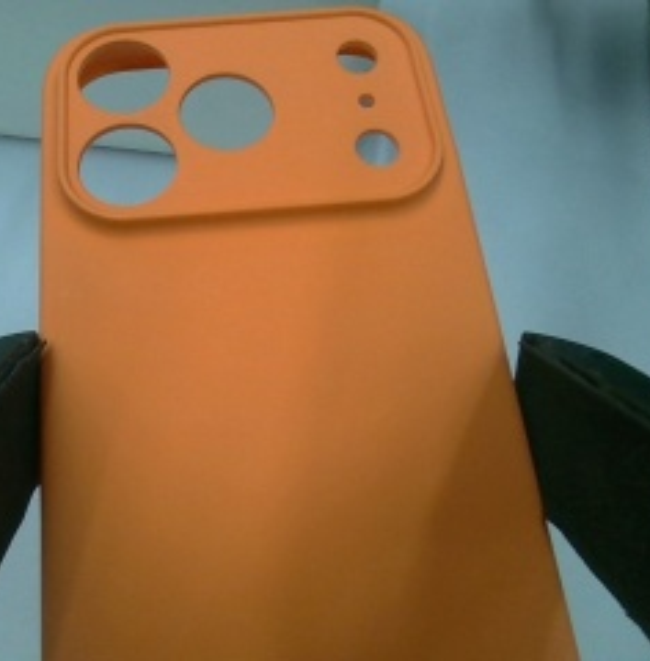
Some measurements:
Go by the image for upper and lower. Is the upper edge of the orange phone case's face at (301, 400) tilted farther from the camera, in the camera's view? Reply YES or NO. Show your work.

Normal (right, down, forward): x=0.18, y=-0.32, z=-0.93
Result: YES

